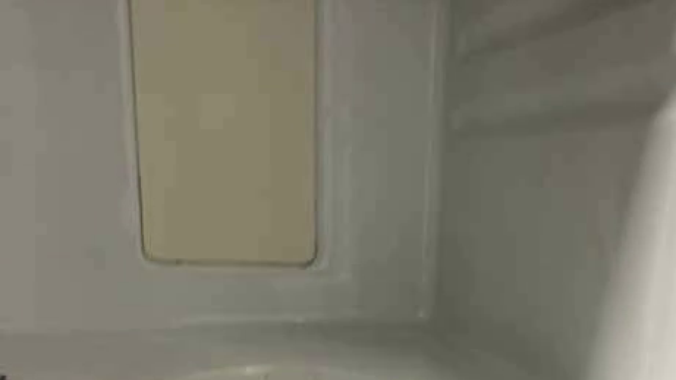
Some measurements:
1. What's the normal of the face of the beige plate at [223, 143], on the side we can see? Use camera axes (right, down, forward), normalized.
[0.13, 0.04, -0.99]
